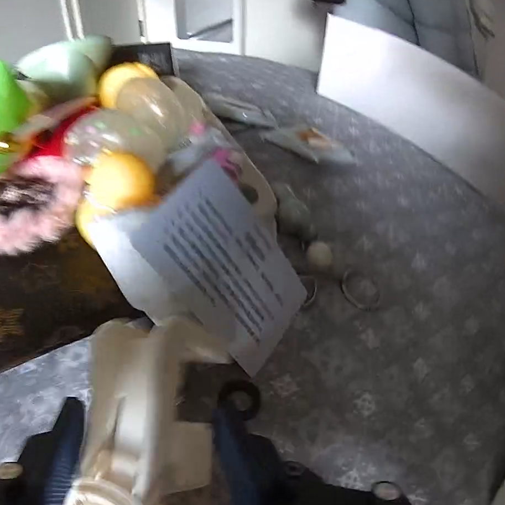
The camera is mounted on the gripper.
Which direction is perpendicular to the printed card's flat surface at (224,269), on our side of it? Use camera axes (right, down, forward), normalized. (0.67, -0.08, -0.74)
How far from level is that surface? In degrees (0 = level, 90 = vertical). 47 deg
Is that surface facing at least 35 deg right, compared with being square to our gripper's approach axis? No
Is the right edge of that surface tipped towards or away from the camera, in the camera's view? Away
